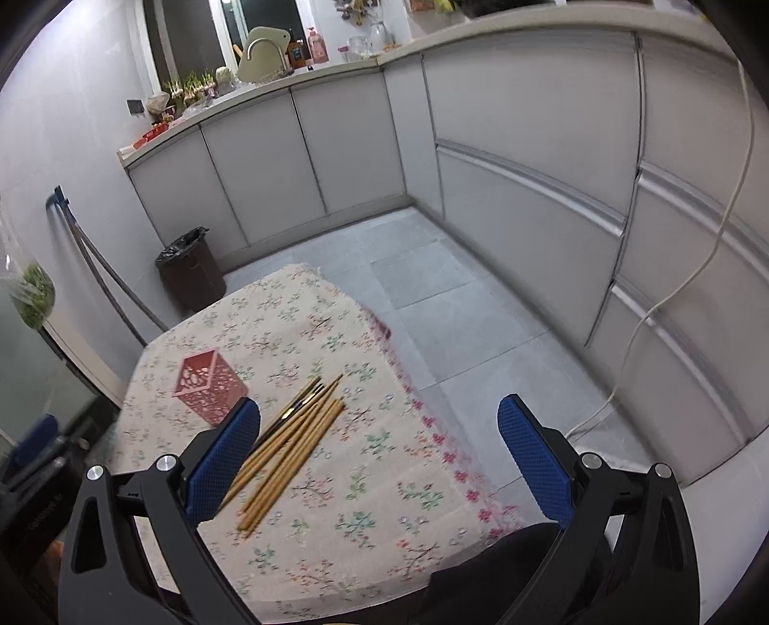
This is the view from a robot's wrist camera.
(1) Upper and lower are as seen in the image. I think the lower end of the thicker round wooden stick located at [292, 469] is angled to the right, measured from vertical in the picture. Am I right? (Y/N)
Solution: N
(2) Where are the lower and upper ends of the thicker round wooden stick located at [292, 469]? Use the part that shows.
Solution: [244, 535] and [340, 400]
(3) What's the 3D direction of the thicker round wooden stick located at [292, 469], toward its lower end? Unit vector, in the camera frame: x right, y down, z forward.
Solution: [-0.49, 0.67, -0.56]
